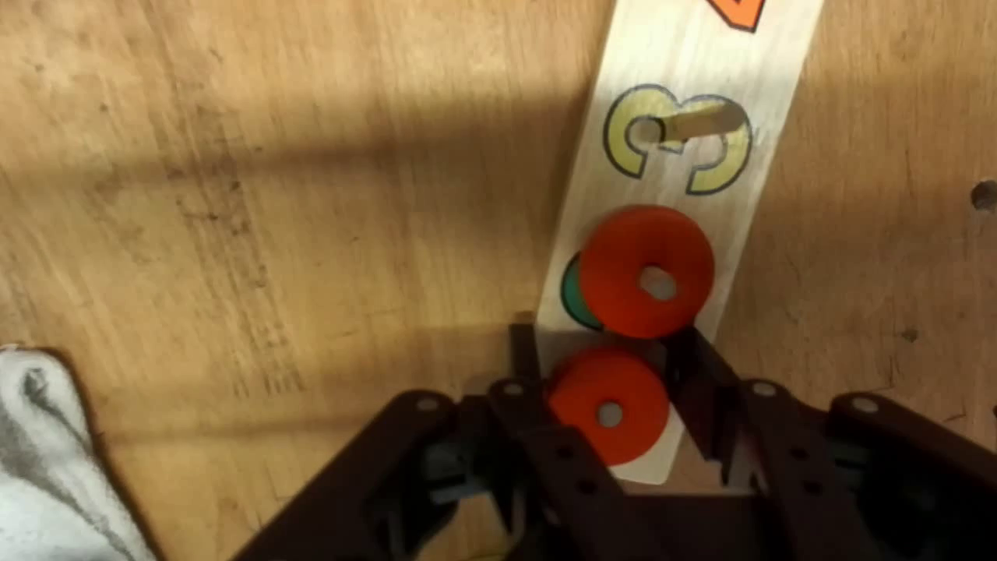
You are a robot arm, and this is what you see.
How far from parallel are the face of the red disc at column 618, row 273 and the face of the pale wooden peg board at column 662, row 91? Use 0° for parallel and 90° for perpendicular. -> 8 degrees.
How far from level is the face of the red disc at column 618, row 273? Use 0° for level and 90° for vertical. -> 8 degrees.
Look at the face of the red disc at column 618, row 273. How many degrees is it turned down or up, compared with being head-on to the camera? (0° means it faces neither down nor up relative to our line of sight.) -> 8 degrees down.
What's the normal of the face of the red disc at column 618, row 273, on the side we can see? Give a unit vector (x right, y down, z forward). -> x=-0.05, y=0.14, z=-0.99
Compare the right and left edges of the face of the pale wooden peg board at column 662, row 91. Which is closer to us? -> The left edge.
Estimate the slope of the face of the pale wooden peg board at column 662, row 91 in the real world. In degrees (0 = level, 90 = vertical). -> 2 degrees.
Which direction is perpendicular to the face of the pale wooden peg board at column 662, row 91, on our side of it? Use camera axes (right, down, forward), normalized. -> x=0.08, y=0.19, z=-0.98
